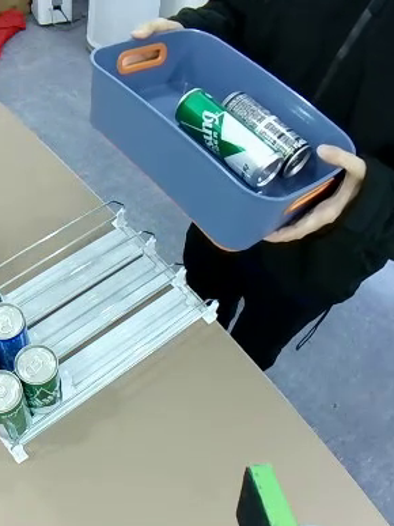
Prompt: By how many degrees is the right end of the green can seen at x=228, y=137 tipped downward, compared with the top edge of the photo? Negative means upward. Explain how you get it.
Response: Ends: right x=274, y=177; left x=180, y=99
Result: 40

